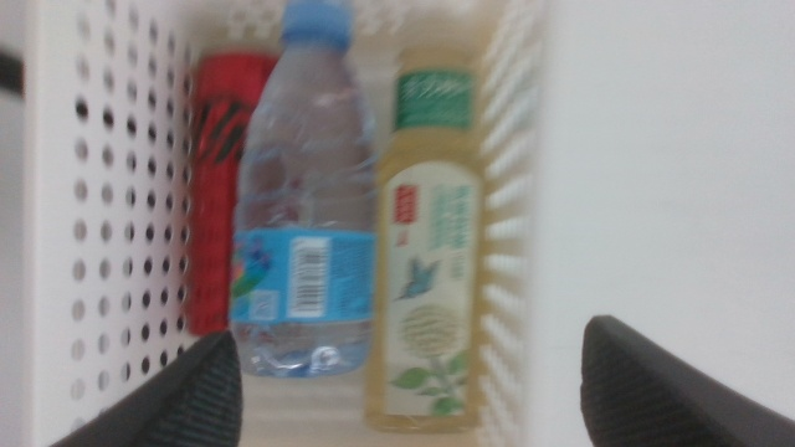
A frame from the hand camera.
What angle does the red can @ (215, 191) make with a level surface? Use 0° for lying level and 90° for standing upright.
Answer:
7 degrees
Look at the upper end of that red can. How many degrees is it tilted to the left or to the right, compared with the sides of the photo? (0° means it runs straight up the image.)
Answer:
5 degrees to the right
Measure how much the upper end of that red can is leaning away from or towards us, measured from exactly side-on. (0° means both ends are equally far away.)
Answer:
3 degrees towards us
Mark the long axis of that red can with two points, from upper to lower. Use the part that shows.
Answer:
(228, 46) and (202, 334)
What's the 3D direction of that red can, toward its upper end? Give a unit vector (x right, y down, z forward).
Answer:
(0.11, -0.99, -0.06)
